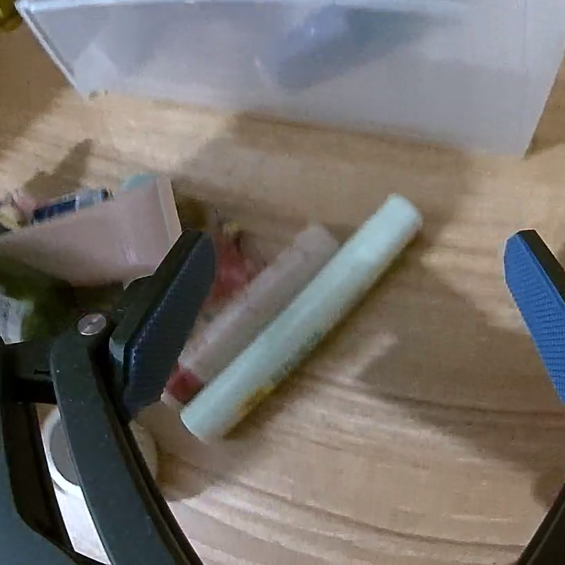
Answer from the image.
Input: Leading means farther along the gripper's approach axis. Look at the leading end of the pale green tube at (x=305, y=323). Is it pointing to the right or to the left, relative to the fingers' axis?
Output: To the right
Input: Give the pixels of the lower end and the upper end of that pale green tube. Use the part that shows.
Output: (x=192, y=433) and (x=413, y=205)
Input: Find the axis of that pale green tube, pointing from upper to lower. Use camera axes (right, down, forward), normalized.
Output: (-0.69, 0.72, -0.02)
